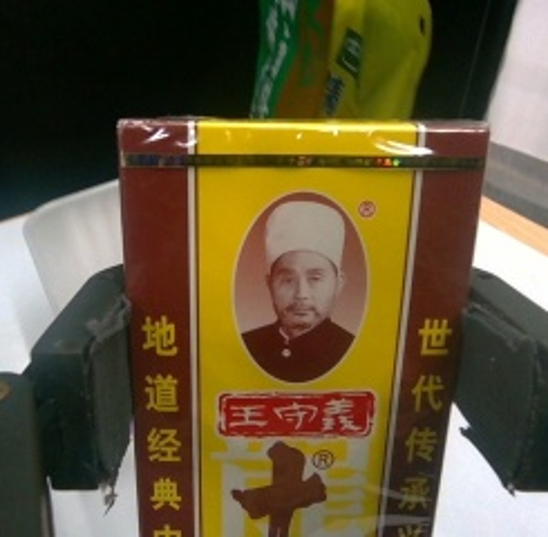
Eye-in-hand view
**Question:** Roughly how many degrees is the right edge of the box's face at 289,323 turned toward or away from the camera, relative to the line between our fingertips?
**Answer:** 0°

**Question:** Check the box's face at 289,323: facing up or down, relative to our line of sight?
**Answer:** down

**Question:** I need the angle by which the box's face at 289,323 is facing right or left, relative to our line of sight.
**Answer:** 6° right

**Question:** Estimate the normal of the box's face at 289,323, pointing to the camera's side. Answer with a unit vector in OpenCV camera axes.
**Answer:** x=0.06, y=0.24, z=-0.97

